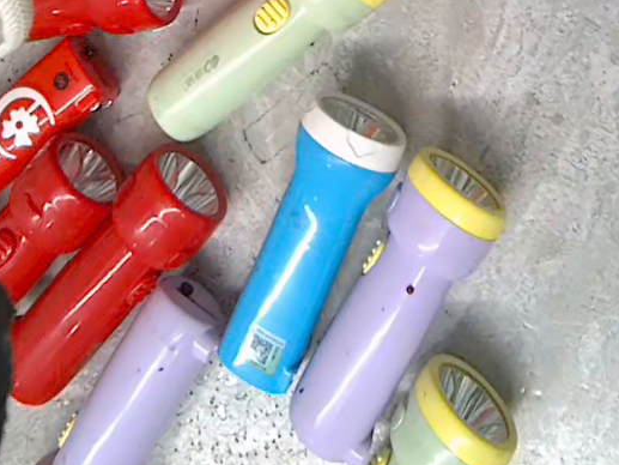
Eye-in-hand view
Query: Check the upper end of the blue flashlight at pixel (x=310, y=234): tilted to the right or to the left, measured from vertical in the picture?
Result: To the right
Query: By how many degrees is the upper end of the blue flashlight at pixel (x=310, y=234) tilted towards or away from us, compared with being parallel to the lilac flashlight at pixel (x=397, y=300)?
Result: 0 degrees
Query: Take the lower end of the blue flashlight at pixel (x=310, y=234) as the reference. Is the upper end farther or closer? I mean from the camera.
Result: Closer
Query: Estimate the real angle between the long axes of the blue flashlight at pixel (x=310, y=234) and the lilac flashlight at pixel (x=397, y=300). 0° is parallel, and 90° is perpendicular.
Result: 7 degrees
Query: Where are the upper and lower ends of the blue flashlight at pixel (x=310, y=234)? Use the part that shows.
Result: (x=362, y=101) and (x=250, y=384)
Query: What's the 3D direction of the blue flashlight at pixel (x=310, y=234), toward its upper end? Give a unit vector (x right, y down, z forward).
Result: x=0.36, y=-0.82, z=-0.45
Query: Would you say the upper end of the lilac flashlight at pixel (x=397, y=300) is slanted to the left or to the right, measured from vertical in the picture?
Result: To the right
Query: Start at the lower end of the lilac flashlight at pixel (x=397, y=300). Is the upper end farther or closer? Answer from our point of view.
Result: Closer
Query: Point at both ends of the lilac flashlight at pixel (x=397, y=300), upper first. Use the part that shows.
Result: (x=471, y=166) and (x=313, y=453)
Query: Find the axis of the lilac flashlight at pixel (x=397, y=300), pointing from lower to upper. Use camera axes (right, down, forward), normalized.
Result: x=0.47, y=-0.76, z=-0.45
